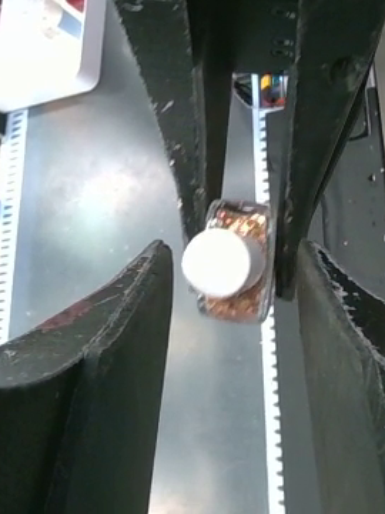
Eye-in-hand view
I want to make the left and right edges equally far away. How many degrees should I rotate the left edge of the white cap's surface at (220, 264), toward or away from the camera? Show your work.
Normal (right, down, forward): (-0.21, -0.16, -0.96)
Result: Turn it 10° toward the camera
